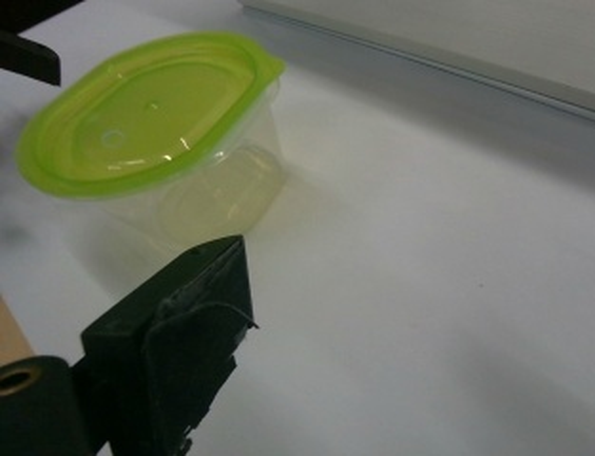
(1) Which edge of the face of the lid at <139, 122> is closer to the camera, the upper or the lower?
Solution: the lower edge
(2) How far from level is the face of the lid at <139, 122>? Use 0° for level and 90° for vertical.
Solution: 2 deg
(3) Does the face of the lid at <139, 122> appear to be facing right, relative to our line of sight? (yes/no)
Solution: no
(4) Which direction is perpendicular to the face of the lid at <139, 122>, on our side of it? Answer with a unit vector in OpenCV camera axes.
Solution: [-0.35, -0.55, -0.76]
